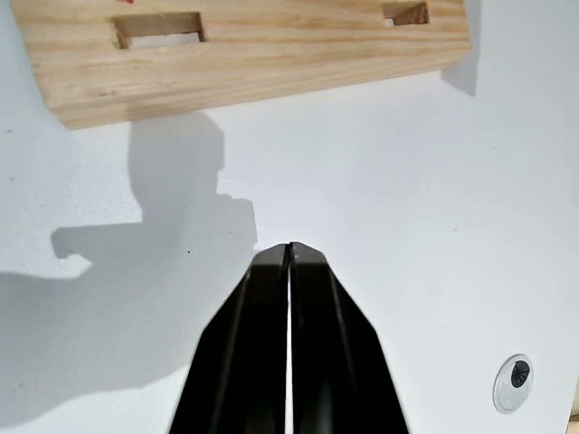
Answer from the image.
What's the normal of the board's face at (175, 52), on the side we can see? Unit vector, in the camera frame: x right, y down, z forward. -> x=0.37, y=0.04, z=-0.93
